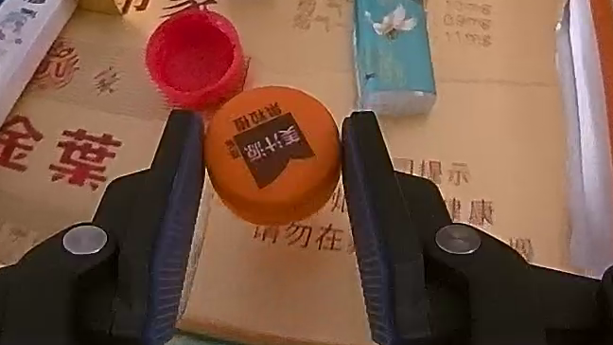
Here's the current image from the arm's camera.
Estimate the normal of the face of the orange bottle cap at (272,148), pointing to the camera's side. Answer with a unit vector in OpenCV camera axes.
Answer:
(0.01, -0.39, -0.92)
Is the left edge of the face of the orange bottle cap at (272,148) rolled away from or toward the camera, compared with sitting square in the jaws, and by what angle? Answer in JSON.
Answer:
{"direction": "away", "degrees": 2}
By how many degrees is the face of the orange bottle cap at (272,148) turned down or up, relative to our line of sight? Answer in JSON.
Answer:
{"direction": "up", "degrees": 26}
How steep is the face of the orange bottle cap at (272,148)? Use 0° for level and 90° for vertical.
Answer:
4 degrees
